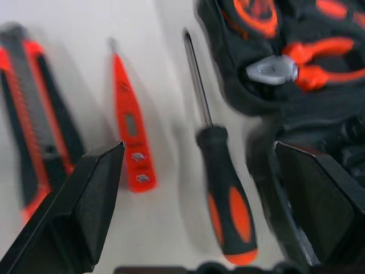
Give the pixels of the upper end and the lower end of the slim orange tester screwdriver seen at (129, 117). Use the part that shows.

(112, 38) and (146, 191)

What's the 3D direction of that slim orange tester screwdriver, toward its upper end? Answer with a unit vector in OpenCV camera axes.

(-0.27, -0.92, 0.29)

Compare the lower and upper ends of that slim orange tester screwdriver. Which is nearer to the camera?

lower

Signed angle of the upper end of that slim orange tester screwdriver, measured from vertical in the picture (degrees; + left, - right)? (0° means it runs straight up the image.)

13

